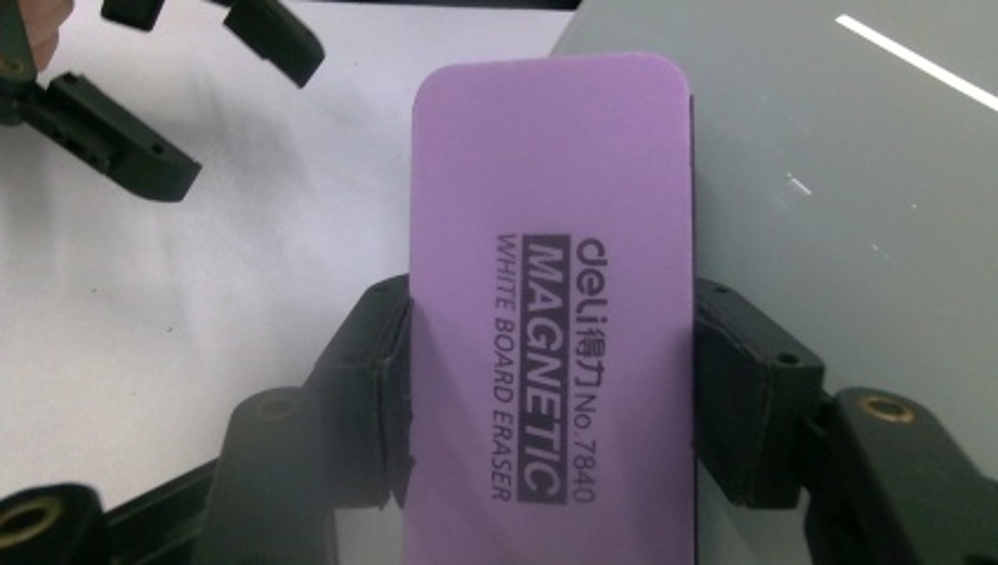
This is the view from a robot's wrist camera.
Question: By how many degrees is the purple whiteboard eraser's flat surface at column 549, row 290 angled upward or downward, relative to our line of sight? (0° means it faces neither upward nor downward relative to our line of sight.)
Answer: 2 degrees down.

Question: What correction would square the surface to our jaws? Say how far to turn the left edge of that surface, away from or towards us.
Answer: Turn it 9 degrees towards us.

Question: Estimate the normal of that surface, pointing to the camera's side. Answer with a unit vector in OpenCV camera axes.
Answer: [-0.14, 0.01, -0.99]

